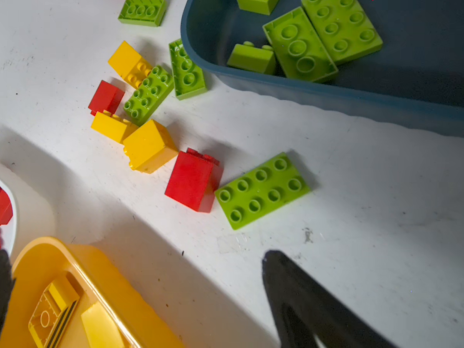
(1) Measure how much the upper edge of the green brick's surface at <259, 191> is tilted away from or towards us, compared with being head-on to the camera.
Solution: 5° away from us
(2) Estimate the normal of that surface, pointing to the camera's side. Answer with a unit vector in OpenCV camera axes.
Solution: [-0.22, -0.13, -0.97]
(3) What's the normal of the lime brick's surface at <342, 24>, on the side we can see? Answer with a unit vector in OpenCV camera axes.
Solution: [-0.24, -0.12, -0.96]
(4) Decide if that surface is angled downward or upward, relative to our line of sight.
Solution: upward
